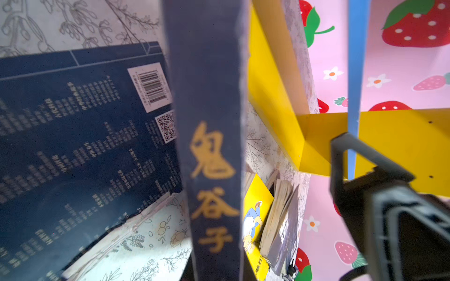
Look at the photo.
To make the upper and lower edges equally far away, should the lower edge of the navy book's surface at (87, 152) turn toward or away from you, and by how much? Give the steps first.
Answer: Normal (right, down, forward): x=0.76, y=0.04, z=-0.64
Result: Turn it 5° toward me
